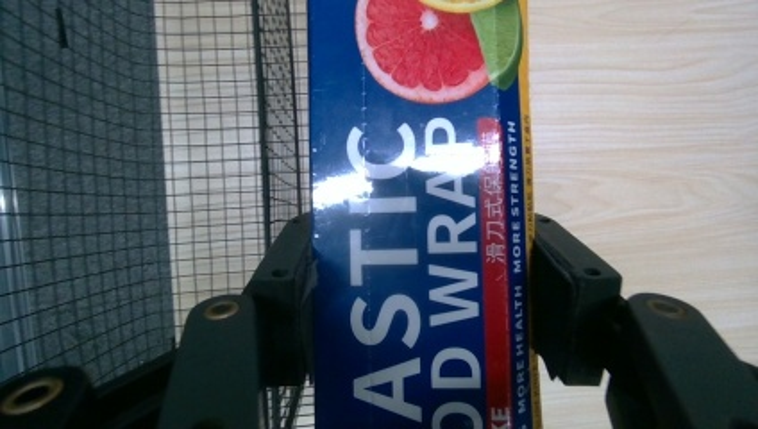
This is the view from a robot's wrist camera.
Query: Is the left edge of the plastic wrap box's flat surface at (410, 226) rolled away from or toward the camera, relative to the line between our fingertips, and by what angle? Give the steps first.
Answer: Normal (right, down, forward): (-0.04, -0.06, -1.00)
Line between the fingertips: (1.00, 0.00, 0.00)
Result: 2 deg away
